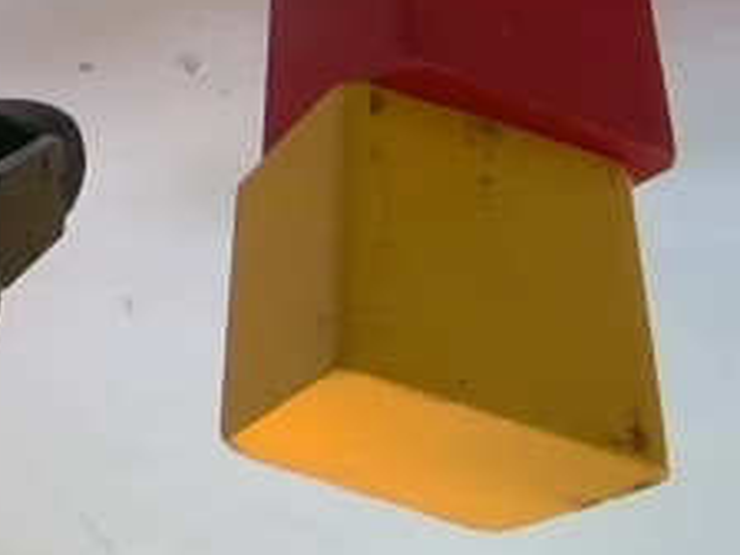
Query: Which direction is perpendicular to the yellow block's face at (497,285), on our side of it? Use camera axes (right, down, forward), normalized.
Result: (0.47, -0.32, -0.82)
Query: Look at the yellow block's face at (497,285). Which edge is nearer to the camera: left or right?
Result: Left.
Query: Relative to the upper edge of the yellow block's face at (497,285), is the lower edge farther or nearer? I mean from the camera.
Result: Nearer.
